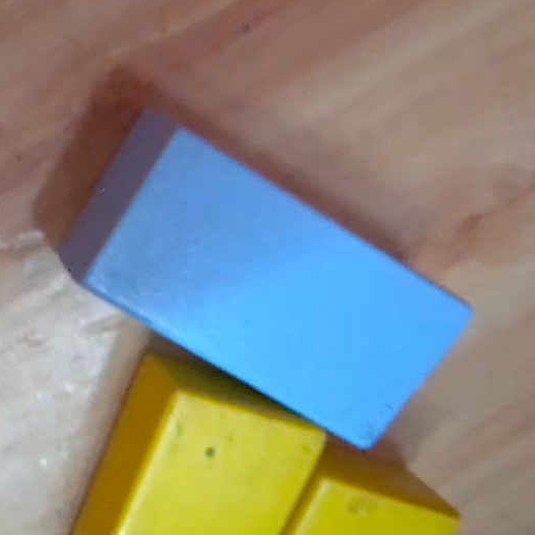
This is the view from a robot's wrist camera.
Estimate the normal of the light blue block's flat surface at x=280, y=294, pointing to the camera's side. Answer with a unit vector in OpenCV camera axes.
[0.46, 0.34, -0.82]

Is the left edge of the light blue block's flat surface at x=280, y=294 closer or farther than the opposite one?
closer

